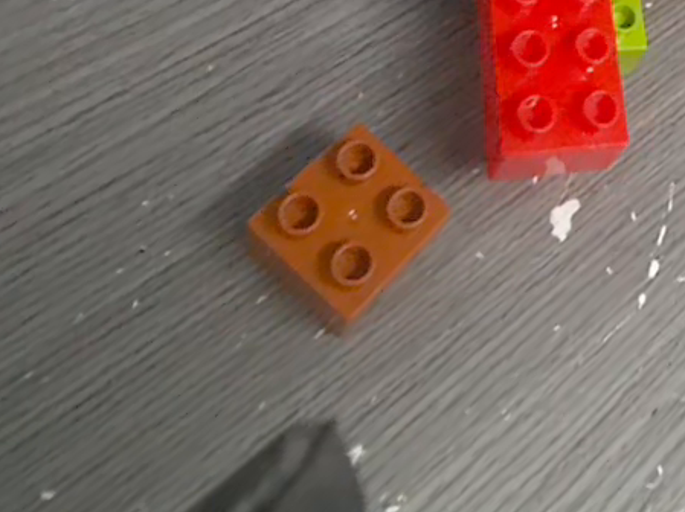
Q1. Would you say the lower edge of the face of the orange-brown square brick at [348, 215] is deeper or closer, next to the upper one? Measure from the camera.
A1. closer

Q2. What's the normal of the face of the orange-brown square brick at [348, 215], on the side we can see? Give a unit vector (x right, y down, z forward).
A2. (0.08, -0.26, -0.96)

